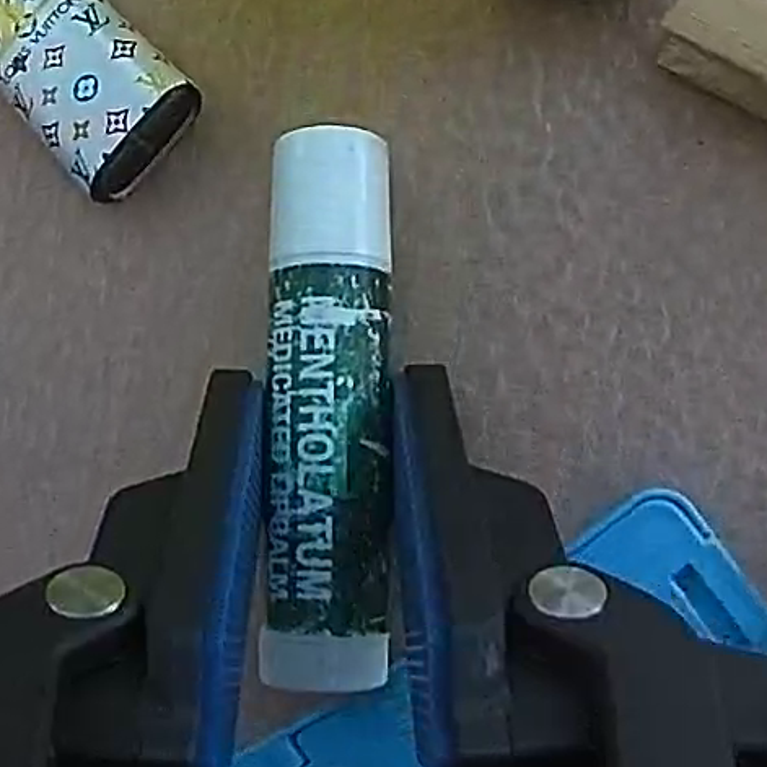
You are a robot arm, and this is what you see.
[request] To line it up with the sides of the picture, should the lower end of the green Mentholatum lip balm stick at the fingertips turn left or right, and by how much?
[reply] 0 degrees
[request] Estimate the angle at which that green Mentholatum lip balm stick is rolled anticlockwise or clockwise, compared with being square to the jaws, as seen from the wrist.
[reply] 0 degrees
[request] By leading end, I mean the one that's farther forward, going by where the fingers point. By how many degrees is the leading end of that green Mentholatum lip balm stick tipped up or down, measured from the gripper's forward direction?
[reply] up by 55 degrees
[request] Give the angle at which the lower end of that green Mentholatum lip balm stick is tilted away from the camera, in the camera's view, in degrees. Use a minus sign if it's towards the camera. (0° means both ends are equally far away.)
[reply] -5
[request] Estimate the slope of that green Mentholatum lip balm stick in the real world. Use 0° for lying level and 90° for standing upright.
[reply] 1 degree
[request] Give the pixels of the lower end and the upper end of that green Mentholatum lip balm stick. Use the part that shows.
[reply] x=329, y=694 and x=329, y=124
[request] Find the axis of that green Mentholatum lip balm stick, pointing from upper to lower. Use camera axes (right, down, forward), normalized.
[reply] x=0.01, y=0.99, z=-0.11
